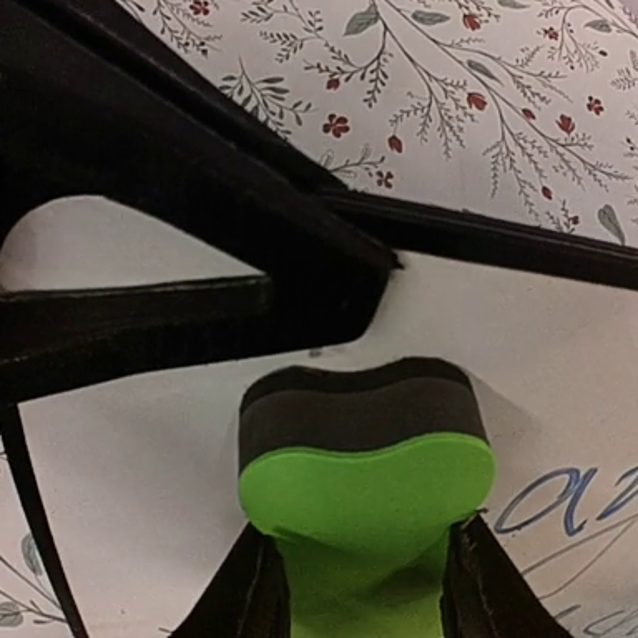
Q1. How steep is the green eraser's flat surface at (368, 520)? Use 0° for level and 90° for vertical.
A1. 40°

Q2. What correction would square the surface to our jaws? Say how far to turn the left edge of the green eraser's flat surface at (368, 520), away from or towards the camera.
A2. Turn it away from the camera by 3°

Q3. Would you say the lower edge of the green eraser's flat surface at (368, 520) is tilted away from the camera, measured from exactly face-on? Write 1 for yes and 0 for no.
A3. 1

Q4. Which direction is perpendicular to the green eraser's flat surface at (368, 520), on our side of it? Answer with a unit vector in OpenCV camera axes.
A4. [-0.02, 0.47, -0.88]

